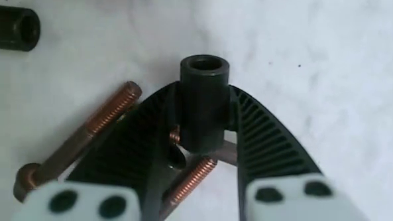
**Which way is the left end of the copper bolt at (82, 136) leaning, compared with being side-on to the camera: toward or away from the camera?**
away from the camera

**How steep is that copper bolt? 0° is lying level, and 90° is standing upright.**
5 degrees

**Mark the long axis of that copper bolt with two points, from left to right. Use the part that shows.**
(16, 198) and (137, 85)

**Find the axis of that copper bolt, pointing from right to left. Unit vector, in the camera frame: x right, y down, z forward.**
x=-0.72, y=0.65, z=0.24

